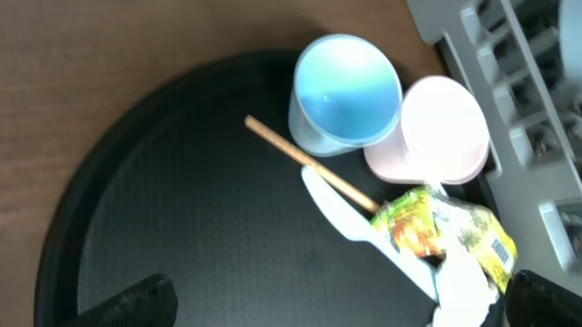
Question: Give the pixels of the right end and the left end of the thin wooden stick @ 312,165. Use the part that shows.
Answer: 378,210 and 245,118

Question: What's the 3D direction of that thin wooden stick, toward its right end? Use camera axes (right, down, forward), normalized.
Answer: x=0.82, y=0.57, z=0.01

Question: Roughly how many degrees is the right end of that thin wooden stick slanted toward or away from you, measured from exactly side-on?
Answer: 4° away from me.

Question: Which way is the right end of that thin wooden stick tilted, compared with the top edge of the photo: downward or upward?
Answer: Downward.

